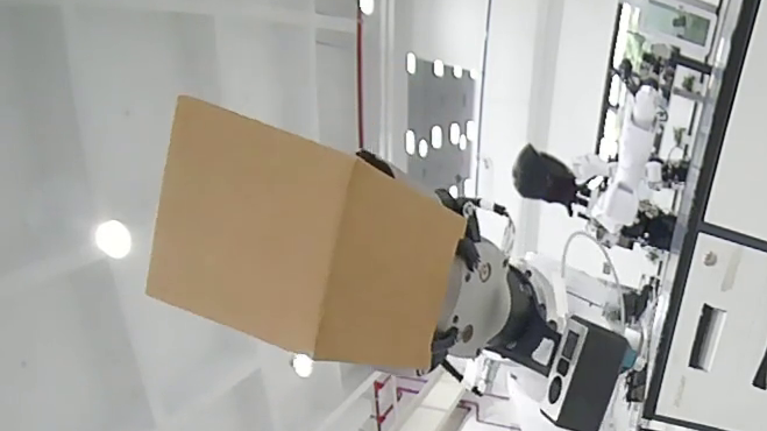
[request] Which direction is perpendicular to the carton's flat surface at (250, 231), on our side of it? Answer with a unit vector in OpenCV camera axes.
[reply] x=-0.49, y=-0.16, z=-0.86
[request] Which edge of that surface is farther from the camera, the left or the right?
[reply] the left edge
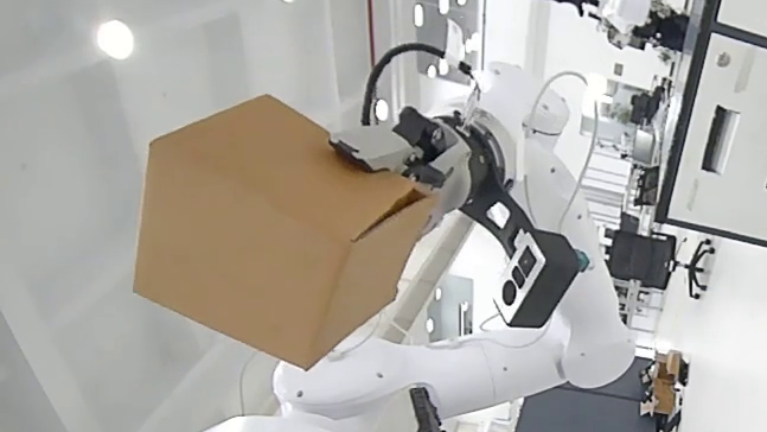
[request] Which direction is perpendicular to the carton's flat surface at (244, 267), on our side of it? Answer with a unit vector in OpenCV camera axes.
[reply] x=-0.41, y=0.39, z=-0.82
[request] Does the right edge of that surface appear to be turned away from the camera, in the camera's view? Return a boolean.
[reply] false
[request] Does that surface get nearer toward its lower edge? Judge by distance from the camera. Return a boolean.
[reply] false
